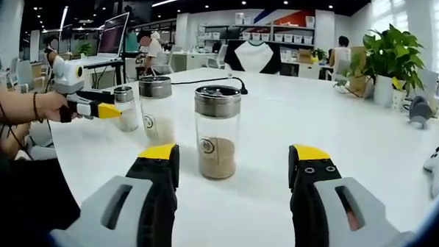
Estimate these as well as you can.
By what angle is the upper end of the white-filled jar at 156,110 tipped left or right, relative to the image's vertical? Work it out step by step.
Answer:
Ends: upper 153,76; lower 162,144
Result: left by 7°
